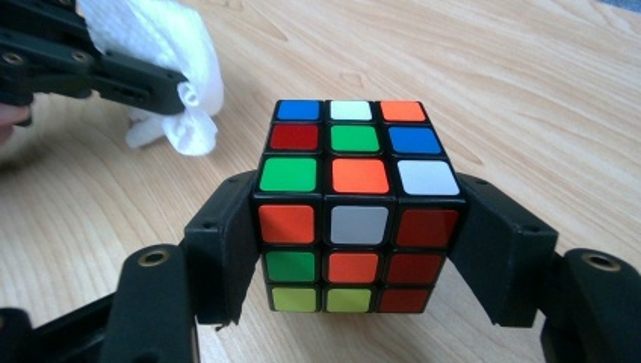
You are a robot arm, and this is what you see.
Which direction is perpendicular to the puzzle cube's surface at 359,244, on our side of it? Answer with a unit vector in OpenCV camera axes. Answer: [-0.03, 0.60, -0.80]
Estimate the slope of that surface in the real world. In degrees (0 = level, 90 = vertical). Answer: 71°.
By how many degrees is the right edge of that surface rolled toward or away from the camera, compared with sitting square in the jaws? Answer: Toward the camera by 2°.
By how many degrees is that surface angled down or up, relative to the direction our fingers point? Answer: Down by 19°.
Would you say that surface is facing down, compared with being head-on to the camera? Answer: Yes.
